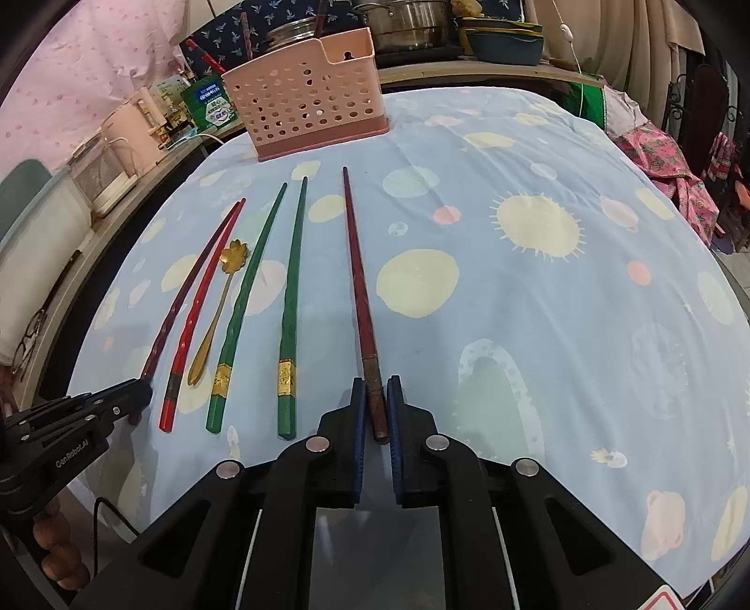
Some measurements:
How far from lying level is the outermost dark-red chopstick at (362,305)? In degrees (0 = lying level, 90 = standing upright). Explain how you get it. Ends: upper (344,166); lower (382,443)
Axis, lower to upper (right, down, forward): x=-0.13, y=-0.77, z=0.62
Up: x=-0.21, y=-0.58, z=-0.79
Result: 1°
